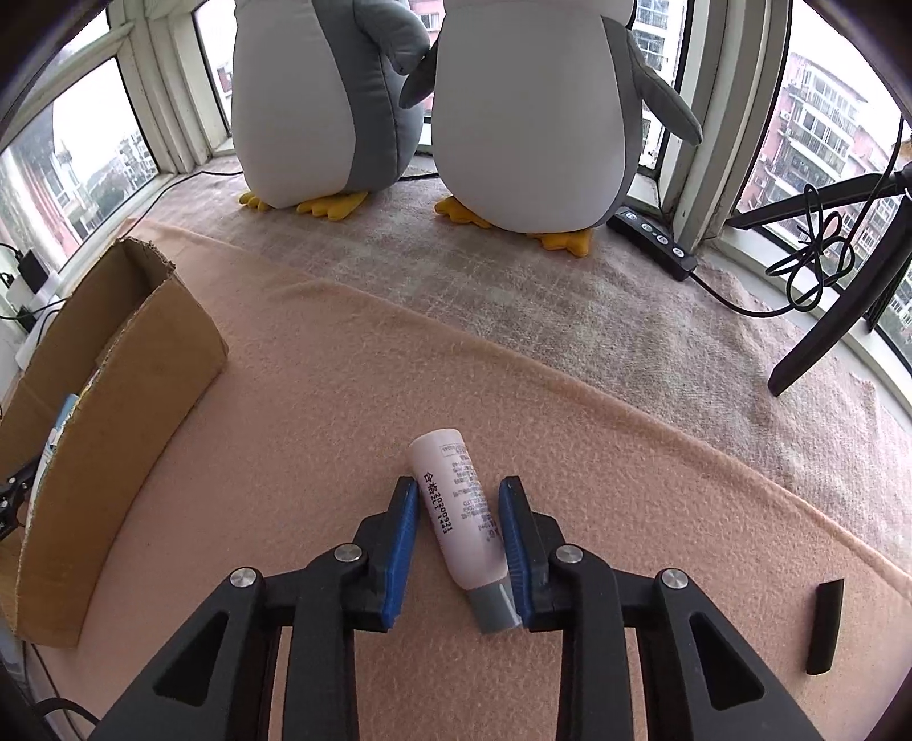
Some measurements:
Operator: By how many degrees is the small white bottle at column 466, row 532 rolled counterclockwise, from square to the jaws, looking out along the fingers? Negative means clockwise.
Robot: 22
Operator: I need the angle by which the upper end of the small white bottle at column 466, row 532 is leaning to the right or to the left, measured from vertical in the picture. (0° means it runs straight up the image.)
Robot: 18° left
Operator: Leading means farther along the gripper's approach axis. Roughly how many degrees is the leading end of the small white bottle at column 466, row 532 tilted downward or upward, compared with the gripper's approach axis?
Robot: 53° up
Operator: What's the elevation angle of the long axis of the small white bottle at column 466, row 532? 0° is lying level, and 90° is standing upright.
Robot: 7°
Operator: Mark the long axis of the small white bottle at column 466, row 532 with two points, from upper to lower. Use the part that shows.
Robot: column 434, row 431 and column 500, row 632
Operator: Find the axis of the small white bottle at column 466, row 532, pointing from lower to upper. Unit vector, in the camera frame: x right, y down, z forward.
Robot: [-0.30, -0.86, 0.42]
